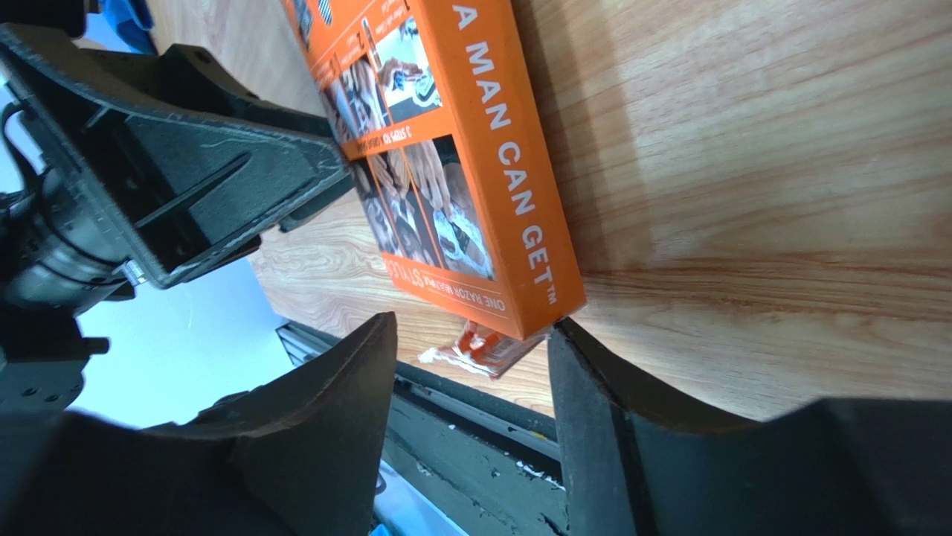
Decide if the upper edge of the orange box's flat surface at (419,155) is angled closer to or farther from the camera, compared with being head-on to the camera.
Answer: closer
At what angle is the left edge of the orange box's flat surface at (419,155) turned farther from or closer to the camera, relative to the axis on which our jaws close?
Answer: farther by 53°
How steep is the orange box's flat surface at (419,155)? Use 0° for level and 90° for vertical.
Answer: 3°
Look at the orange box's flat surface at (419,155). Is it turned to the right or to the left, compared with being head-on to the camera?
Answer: left
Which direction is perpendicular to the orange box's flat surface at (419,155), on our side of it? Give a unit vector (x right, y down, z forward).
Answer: (-0.79, 0.40, -0.46)
